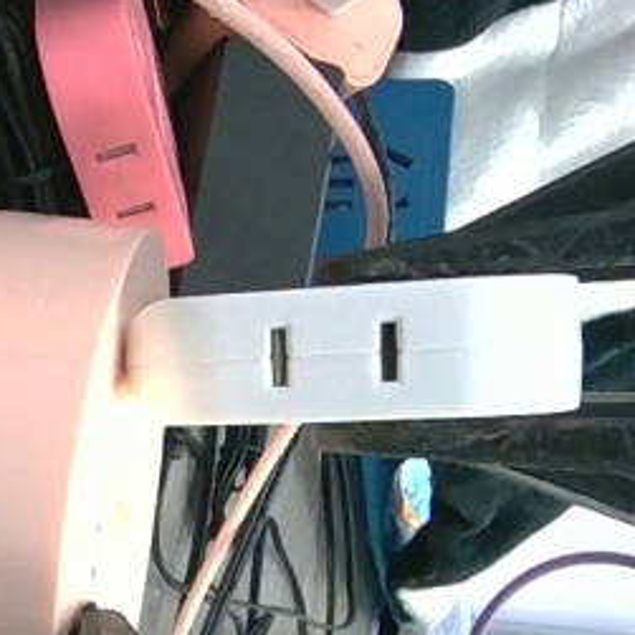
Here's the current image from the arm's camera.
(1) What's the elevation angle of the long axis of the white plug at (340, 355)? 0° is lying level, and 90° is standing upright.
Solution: 67°
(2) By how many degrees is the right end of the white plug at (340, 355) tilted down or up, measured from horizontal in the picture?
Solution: 2° up
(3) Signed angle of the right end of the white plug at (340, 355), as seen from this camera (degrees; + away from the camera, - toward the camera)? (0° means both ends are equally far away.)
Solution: 10
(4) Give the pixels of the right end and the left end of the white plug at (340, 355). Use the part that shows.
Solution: (581, 345) and (126, 364)
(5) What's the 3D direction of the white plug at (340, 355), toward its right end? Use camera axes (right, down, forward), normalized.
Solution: (0.99, -0.03, 0.15)
